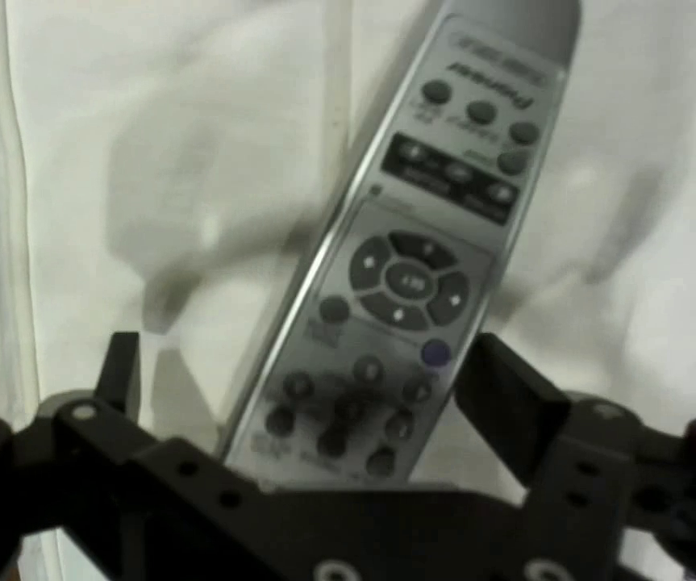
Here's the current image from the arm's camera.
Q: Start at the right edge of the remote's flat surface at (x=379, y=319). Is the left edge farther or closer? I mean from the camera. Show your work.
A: Normal (right, down, forward): (0.23, -0.05, -0.97)
Result: closer
